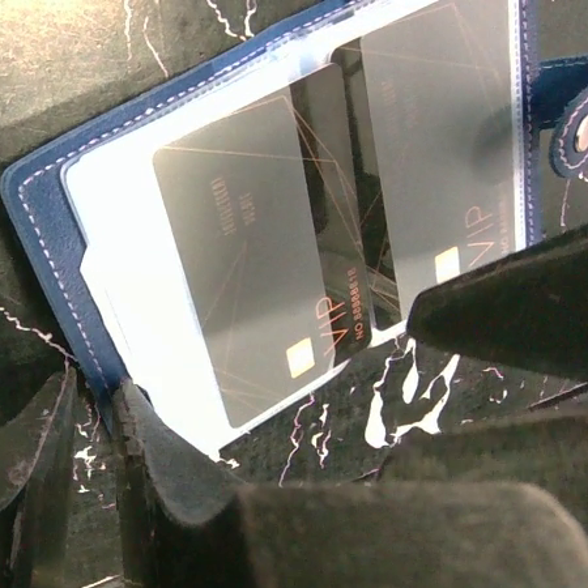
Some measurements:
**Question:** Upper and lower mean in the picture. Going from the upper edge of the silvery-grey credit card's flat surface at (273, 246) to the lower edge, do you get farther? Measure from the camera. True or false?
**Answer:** true

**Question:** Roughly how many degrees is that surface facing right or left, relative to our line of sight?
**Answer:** 41 degrees right

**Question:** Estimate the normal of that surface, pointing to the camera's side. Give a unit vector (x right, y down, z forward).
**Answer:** x=0.66, y=0.31, z=-0.69

